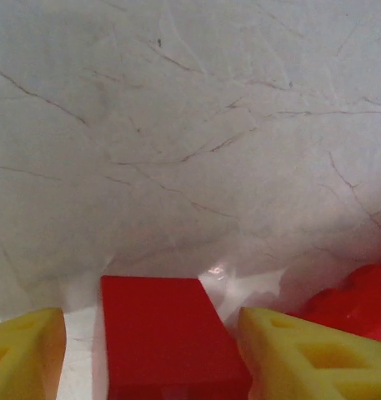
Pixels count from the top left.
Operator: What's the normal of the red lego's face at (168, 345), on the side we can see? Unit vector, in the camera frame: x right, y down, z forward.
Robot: x=0.18, y=-0.94, z=-0.29
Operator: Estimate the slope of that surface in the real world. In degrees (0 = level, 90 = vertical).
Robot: 88 deg
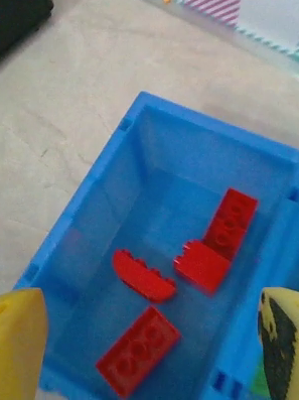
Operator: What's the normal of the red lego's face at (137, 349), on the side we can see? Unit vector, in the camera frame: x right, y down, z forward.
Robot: x=-0.13, y=-0.40, z=-0.91
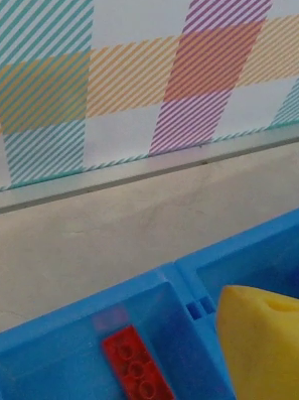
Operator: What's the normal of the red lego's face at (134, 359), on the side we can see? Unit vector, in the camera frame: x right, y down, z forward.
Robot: x=0.00, y=-0.51, z=-0.86
